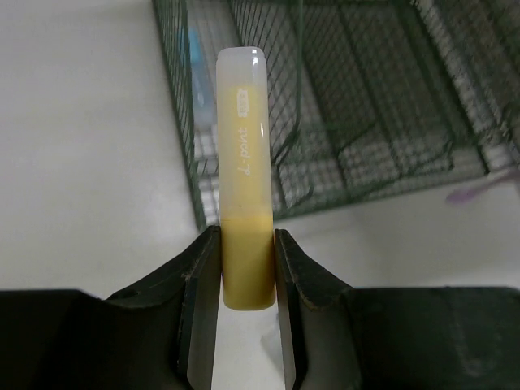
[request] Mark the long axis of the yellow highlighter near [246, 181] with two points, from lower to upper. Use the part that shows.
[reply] [250, 310] and [242, 47]
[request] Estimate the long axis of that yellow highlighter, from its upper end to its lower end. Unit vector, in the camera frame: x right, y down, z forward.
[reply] [0.03, 0.99, -0.11]
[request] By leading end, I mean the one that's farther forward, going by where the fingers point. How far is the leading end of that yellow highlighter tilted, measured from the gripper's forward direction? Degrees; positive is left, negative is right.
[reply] 2
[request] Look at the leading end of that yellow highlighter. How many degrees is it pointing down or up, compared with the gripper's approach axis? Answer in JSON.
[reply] {"direction": "up", "degrees": 34}
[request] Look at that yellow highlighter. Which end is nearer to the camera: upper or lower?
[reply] The lower end.
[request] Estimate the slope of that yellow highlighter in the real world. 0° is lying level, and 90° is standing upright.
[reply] 11°.
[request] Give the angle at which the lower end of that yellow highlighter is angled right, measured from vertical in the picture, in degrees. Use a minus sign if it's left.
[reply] 2
